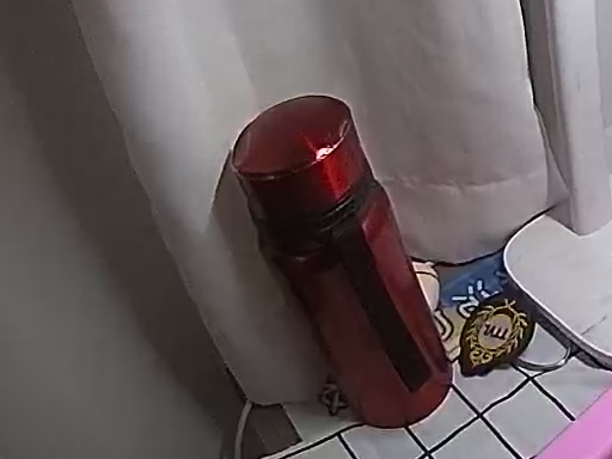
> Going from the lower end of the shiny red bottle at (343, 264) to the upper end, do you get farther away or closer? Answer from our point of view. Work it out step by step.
Ends: upper (283, 101); lower (418, 420)
Axis, lower to upper (right, down, forward): x=-0.35, y=-0.80, z=-0.48
Result: closer
